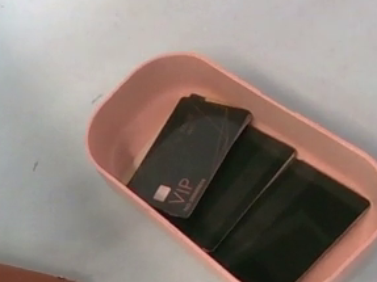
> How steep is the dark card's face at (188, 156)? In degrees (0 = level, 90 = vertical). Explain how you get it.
Normal (right, down, forward): (-0.27, -0.56, -0.78)
Up: (-0.17, -0.50, -0.85)
Result: 8°
